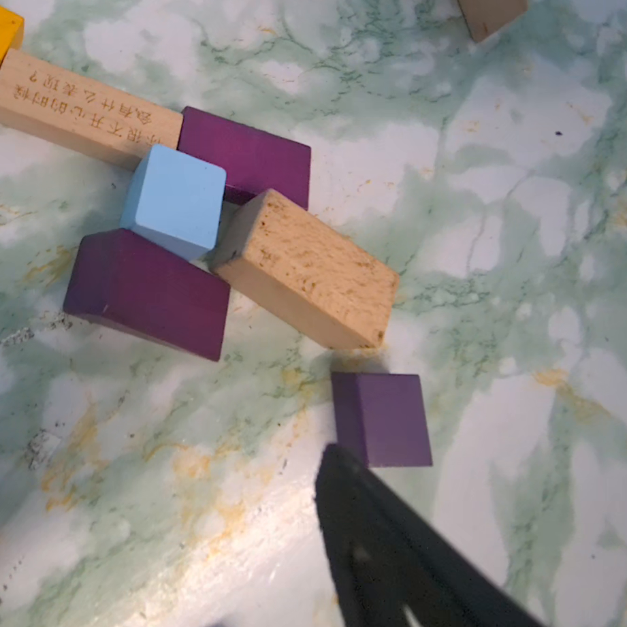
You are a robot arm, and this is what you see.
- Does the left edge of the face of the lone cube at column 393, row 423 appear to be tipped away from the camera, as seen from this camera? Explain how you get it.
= Normal (right, down, forward): x=0.58, y=-0.11, z=-0.81
Result: nope
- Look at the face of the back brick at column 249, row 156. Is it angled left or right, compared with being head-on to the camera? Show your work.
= Normal (right, down, forward): x=0.59, y=-0.09, z=-0.81
Result: right
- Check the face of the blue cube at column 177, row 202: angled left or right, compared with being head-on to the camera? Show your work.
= Normal (right, down, forward): x=0.58, y=-0.10, z=-0.81
Result: right
